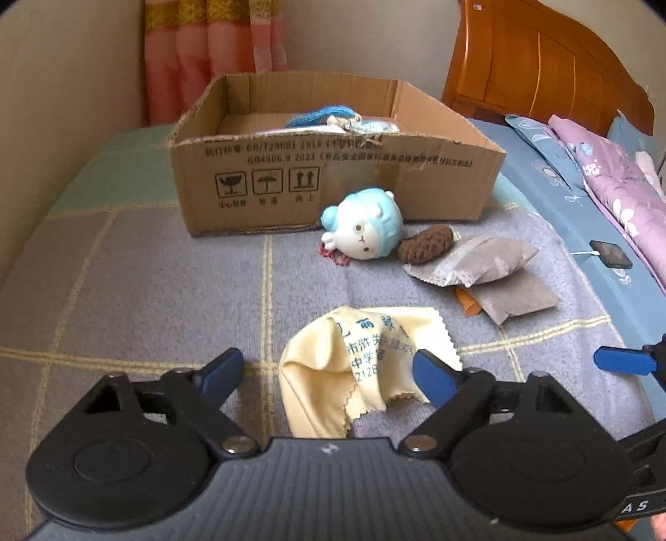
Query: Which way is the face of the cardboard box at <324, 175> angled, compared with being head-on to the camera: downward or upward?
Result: Down.
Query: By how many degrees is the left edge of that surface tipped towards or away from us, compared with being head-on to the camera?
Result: Towards by 12 deg.
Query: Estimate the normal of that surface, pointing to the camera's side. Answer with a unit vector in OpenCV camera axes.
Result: (0.20, 0.74, -0.65)
